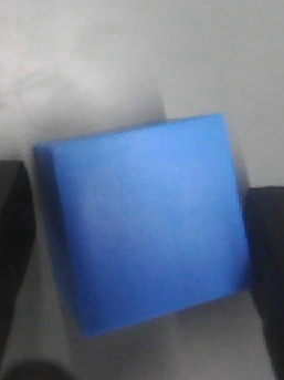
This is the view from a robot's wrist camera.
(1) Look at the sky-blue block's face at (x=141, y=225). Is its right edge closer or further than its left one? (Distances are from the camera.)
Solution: Further
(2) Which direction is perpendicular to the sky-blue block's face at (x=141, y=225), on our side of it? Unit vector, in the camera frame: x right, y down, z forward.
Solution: x=0.29, y=0.05, z=-0.96
